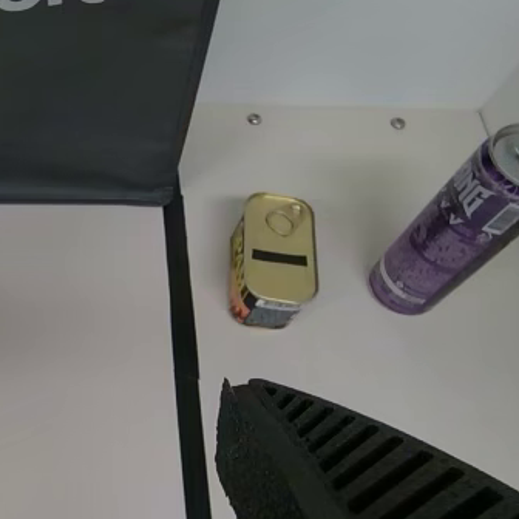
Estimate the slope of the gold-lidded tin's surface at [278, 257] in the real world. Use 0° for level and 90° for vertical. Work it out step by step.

Normal (right, down, forward): (0.30, -0.56, -0.77)
Up: (0.29, -0.55, -0.78)
Result: 1°

